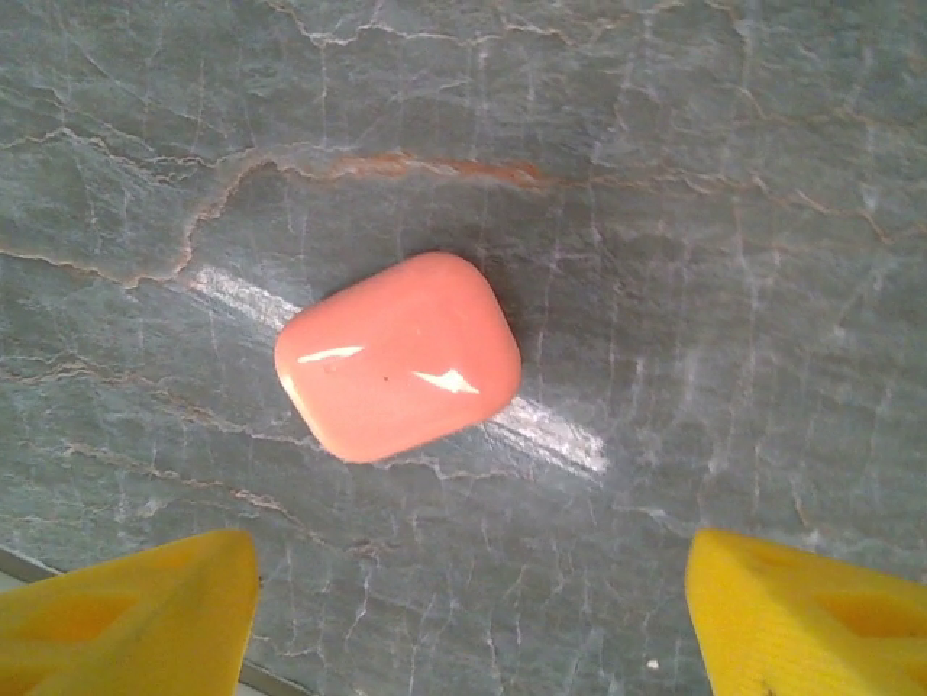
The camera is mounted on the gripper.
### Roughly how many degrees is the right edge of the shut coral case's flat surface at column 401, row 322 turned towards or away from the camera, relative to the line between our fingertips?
towards by 5°

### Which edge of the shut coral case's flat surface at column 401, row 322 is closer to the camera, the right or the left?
right

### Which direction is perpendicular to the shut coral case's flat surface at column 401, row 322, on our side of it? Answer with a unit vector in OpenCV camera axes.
x=-0.09, y=0.11, z=-0.99

